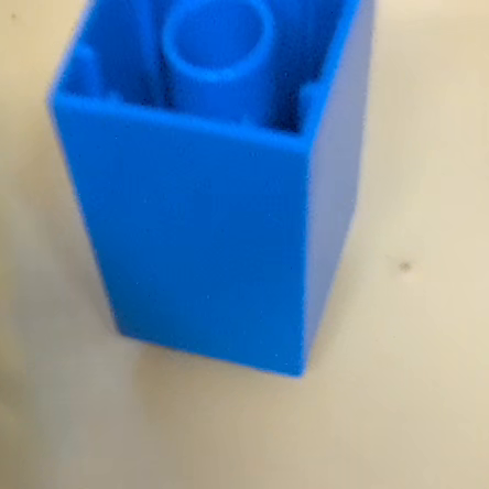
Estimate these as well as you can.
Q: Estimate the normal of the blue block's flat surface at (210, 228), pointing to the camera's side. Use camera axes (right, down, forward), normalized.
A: (-0.20, 0.74, -0.64)
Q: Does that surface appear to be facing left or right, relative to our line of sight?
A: left
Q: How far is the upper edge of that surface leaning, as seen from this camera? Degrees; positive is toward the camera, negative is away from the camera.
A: 49
